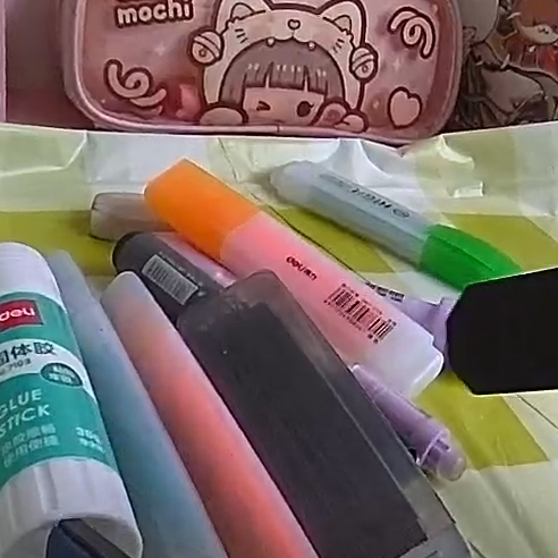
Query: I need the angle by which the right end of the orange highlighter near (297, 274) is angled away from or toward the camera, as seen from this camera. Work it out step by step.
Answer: Ends: right (432, 383); left (155, 172)
Axis, left to right (right, down, forward): (0.73, 0.53, -0.44)
Result: Toward the camera by 26°.
